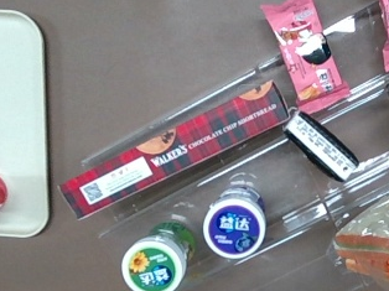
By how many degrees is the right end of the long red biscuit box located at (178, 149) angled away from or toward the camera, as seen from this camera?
13 degrees toward
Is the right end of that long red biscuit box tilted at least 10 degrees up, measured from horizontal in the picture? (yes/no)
yes
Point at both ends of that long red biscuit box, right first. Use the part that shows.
(281, 96) and (69, 205)
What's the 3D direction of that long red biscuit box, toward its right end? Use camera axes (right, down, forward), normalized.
(0.87, -0.46, -0.19)
